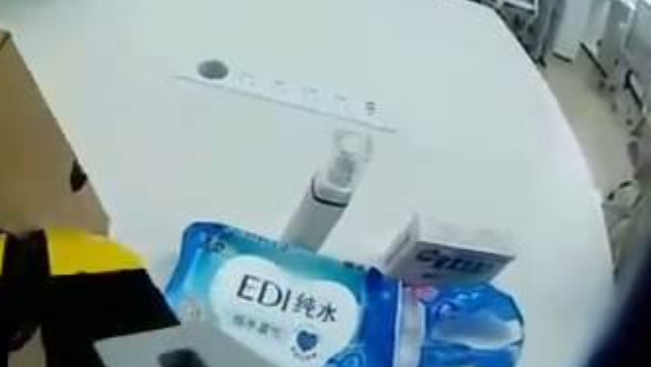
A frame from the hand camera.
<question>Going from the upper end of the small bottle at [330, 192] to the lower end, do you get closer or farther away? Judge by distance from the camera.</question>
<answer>Farther away</answer>
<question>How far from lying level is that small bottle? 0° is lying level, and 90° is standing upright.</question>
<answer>80 degrees</answer>
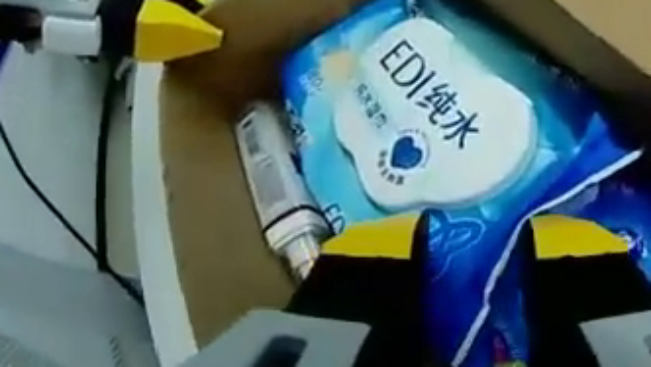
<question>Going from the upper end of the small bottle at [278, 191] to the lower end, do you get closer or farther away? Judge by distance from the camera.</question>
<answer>Closer</answer>
